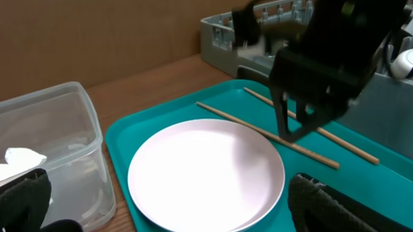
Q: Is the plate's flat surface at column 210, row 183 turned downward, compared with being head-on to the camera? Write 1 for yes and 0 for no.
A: 0
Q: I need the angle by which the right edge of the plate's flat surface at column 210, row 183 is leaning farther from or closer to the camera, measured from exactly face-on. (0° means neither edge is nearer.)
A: Closer to the camera by 4 degrees.
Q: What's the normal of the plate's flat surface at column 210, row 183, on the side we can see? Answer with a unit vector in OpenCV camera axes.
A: (-0.07, -0.81, -0.58)
